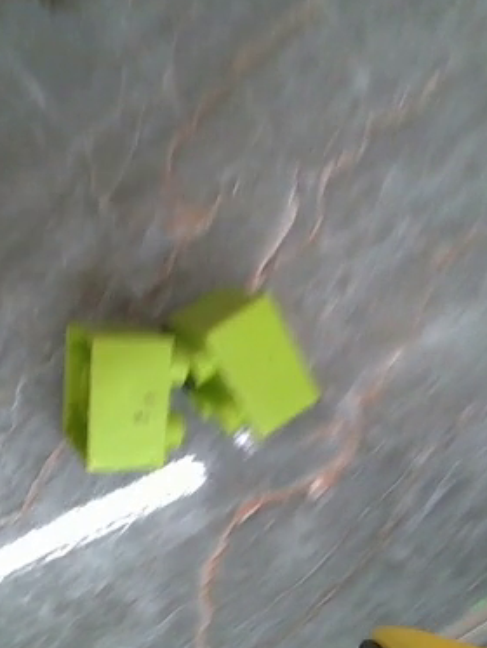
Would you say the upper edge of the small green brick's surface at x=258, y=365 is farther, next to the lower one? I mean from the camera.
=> no
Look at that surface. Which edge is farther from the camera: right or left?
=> the right edge
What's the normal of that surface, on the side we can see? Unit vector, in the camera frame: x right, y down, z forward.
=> [0.43, 0.10, -0.90]
